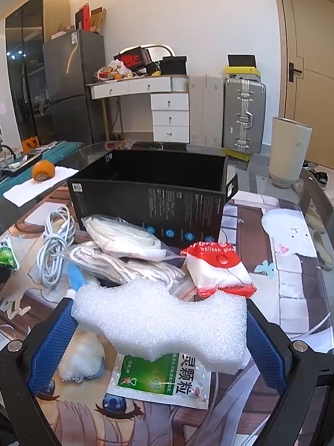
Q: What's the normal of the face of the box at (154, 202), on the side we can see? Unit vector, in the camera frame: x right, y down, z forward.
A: (-0.27, 0.55, -0.79)
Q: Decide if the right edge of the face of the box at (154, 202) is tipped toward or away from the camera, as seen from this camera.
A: toward the camera
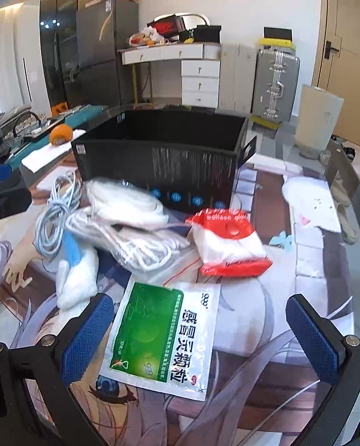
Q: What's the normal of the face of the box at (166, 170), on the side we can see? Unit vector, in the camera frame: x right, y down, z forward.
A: (-0.33, 0.67, -0.67)
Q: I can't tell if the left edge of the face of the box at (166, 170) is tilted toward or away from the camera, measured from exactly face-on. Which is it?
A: away from the camera
